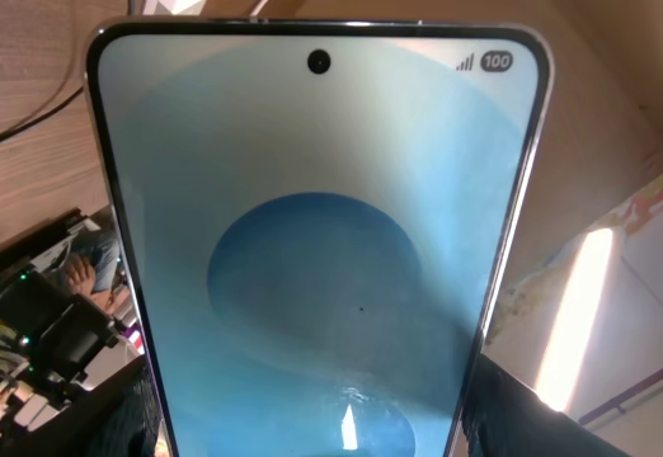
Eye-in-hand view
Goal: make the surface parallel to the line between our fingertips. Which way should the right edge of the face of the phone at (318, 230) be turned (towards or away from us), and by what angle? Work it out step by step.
Normal (right, down, forward): (0.05, 0.42, -0.91)
Line between the fingertips: (1.00, 0.01, 0.04)
Result: Turn it 1° towards us.
